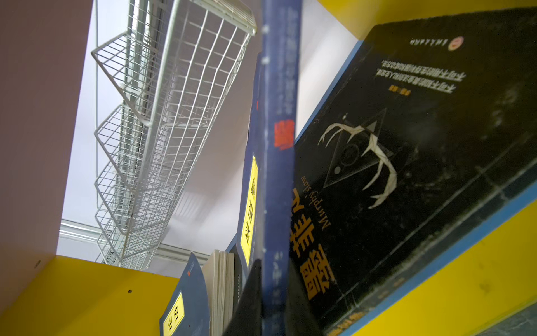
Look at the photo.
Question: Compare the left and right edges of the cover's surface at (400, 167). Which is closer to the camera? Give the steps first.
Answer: Normal (right, down, forward): x=-0.85, y=-0.37, z=-0.37
Result: right

